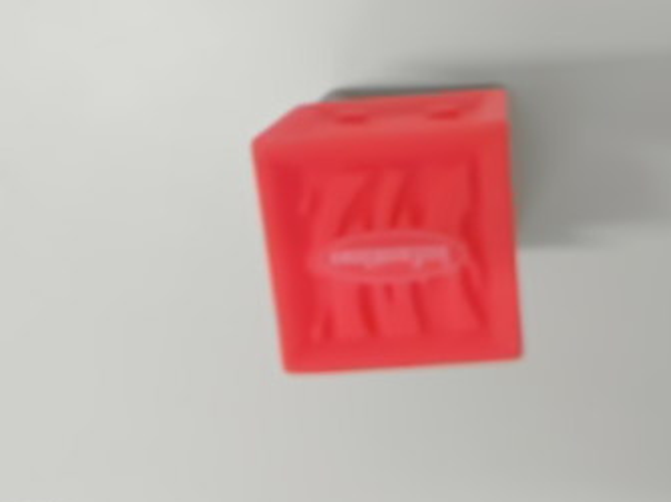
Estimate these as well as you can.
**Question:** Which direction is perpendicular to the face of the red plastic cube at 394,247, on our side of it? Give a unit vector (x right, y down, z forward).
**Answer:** [-0.13, 0.25, -0.96]

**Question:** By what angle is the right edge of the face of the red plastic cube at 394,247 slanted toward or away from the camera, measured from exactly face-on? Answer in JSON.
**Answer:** {"direction": "toward", "degrees": 4}

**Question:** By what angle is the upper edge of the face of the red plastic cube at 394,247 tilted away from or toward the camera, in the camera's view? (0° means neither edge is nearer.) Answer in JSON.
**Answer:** {"direction": "toward", "degrees": 14}

